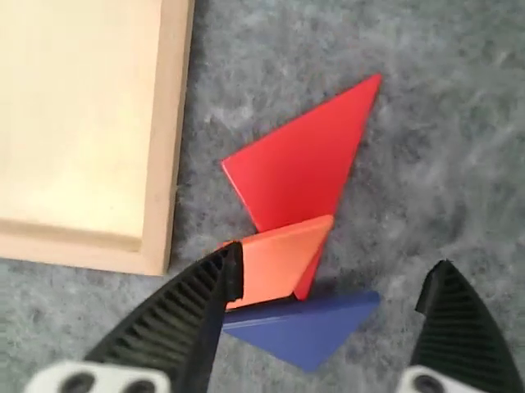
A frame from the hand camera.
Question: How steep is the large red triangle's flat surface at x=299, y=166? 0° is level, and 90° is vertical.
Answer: 1°.

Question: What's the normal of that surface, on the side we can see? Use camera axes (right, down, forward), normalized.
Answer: [-0.03, 0.14, -0.99]

